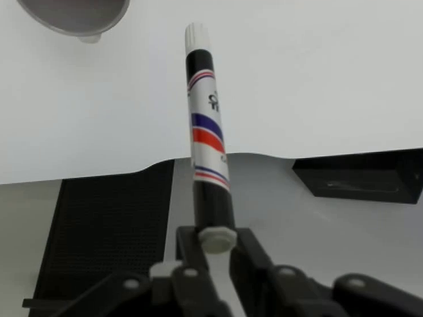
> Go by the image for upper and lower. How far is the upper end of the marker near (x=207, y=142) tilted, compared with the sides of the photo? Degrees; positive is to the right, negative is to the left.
-6
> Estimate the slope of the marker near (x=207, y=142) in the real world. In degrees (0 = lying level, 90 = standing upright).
80°.
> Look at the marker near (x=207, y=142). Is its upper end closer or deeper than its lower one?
Deeper.
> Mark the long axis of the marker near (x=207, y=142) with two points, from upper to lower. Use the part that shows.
(x=194, y=22) and (x=218, y=253)
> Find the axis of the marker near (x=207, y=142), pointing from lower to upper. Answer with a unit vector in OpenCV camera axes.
(-0.09, -0.76, 0.65)
